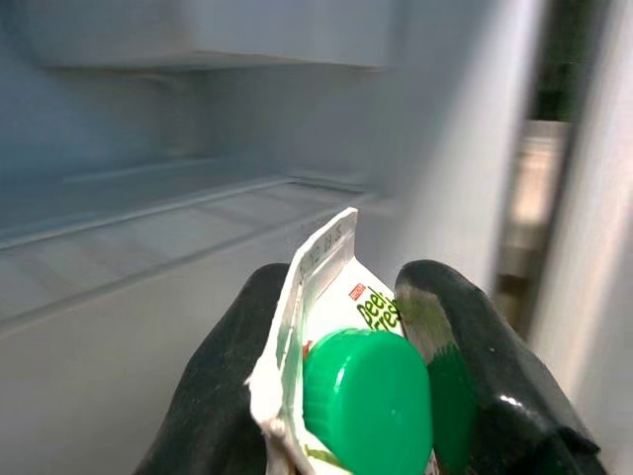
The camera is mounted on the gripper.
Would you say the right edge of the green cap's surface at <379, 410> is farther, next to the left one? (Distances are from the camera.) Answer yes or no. yes
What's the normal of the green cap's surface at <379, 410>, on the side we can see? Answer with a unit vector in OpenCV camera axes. [0.43, -0.29, -0.85]
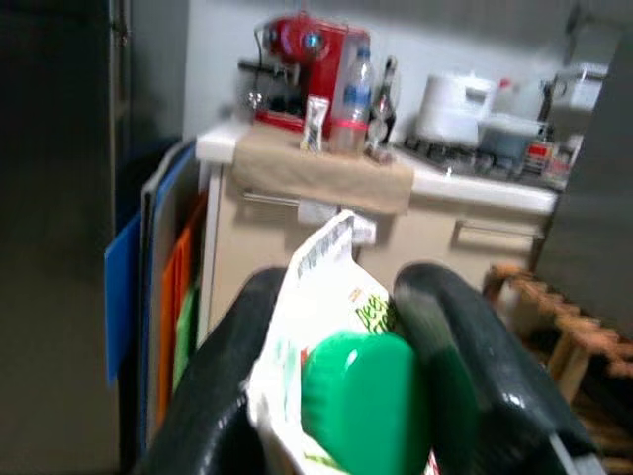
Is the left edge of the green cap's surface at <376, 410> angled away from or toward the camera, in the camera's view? toward
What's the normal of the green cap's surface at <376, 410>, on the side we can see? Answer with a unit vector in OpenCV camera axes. [0.37, -0.21, -0.91]
